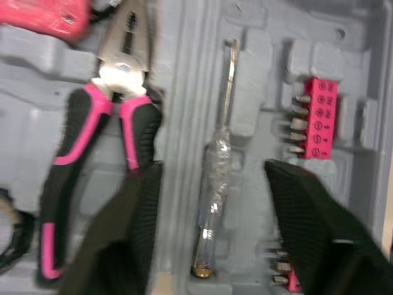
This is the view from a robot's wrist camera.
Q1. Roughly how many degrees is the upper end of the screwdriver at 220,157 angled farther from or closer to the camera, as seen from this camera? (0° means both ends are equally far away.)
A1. 0 deg

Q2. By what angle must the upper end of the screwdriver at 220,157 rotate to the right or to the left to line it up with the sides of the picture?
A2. turn it 7 deg to the left

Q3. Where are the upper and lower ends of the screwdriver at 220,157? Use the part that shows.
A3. 235,39 and 204,278

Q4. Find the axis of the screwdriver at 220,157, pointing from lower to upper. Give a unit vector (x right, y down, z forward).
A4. (0.13, -0.99, 0.03)

